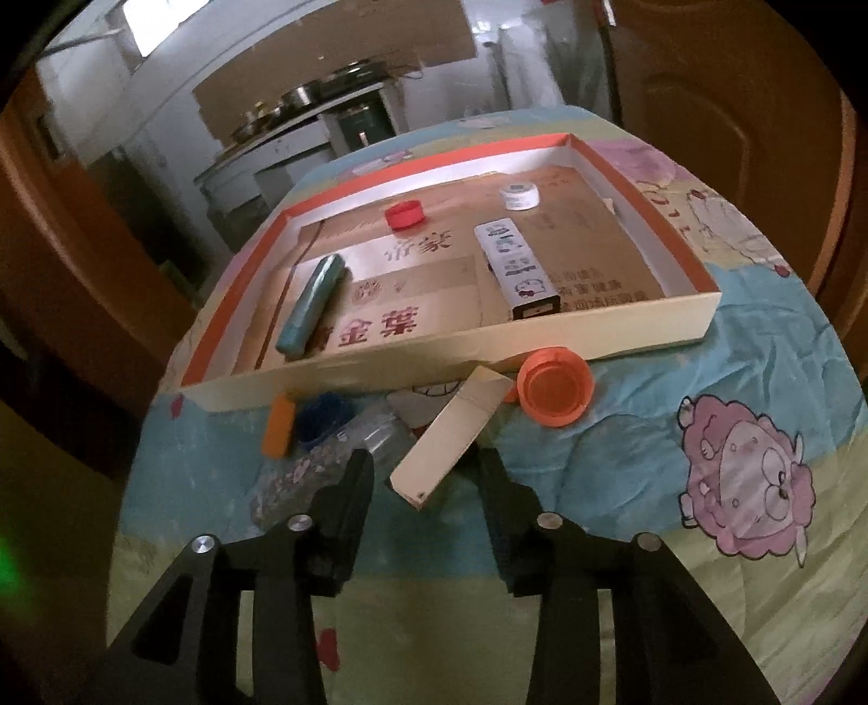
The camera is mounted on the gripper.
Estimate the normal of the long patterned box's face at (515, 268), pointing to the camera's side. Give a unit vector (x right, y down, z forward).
[-0.29, -0.56, -0.77]

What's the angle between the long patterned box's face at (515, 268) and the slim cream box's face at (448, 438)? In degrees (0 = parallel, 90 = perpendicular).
15 deg.

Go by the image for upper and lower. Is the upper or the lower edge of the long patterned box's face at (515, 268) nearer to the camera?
Lower.

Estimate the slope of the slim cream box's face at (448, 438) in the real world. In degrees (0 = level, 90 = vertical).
15 deg.

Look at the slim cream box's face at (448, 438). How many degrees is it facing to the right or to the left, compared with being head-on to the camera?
0 deg.

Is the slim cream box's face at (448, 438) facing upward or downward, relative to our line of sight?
Up.

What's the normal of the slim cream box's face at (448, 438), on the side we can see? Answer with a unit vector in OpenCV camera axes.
[-0.04, -0.56, -0.83]

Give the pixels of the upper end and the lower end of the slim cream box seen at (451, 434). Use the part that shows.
(500, 370) and (401, 497)

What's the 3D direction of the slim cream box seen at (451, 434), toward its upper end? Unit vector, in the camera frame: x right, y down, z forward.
[0.60, -0.68, 0.42]

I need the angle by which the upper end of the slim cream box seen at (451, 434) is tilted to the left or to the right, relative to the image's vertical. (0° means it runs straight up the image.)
Right by 38 deg.

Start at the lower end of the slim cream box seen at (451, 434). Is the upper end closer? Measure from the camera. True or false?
False.

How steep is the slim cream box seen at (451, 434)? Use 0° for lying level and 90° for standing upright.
5 deg.

